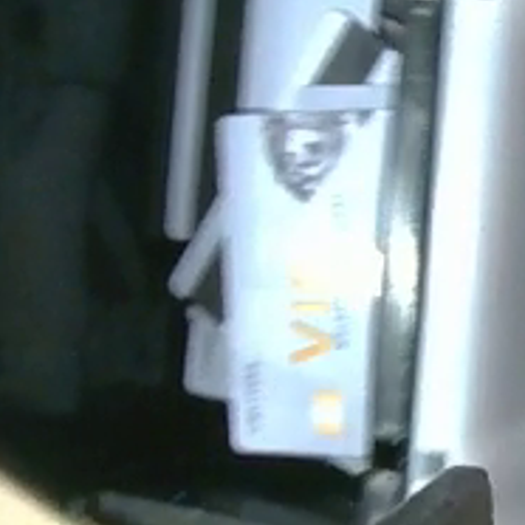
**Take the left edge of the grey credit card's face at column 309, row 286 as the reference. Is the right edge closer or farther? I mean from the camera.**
closer

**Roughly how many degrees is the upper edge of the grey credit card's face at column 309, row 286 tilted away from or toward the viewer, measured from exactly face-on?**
toward the viewer by 3°

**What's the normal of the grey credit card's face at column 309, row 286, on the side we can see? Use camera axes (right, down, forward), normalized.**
(-0.57, 0.02, -0.82)

